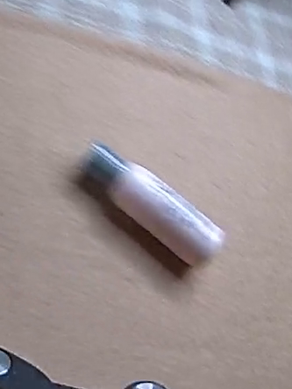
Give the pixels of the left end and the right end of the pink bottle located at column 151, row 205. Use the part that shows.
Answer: column 84, row 155 and column 216, row 257
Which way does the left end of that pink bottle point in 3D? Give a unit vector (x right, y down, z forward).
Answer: x=-0.81, y=-0.58, z=-0.04
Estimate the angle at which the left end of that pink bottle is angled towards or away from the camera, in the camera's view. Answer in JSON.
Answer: {"direction": "towards", "degrees": 4}
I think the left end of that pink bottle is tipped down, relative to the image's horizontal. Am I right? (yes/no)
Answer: No
